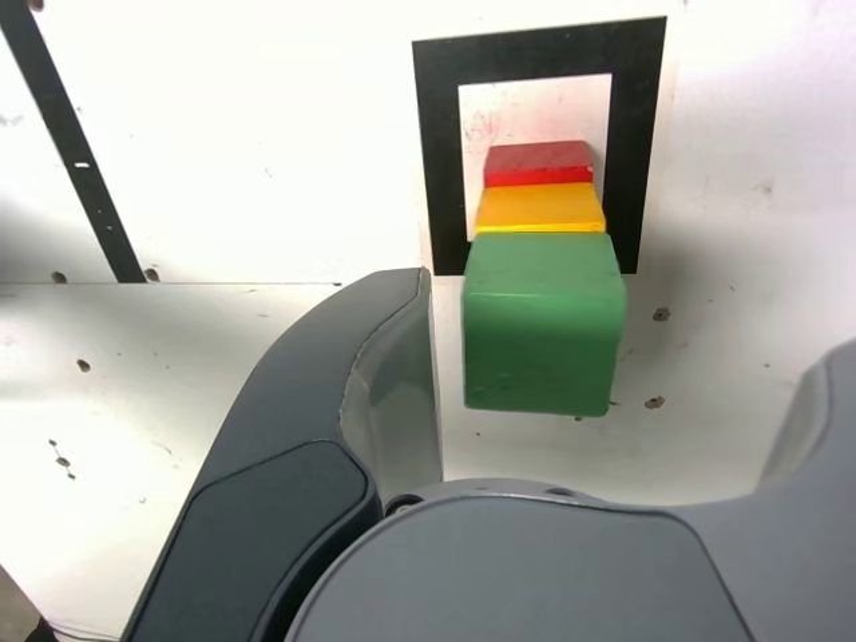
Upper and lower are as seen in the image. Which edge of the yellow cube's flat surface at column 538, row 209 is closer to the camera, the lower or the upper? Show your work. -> Normal (right, down, forward): x=-0.11, y=-0.84, z=-0.53
Result: Lower
